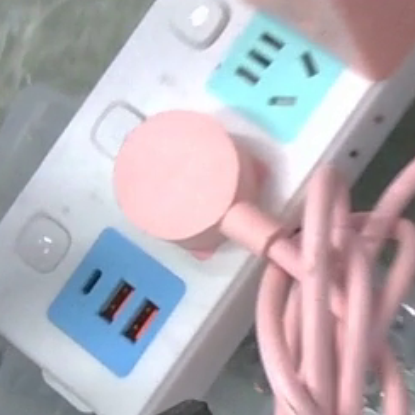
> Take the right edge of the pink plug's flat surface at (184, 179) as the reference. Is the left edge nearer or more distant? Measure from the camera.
More distant
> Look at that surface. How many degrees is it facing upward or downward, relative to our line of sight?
16° upward
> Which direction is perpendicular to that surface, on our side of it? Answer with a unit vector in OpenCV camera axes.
[-0.38, -0.22, -0.90]
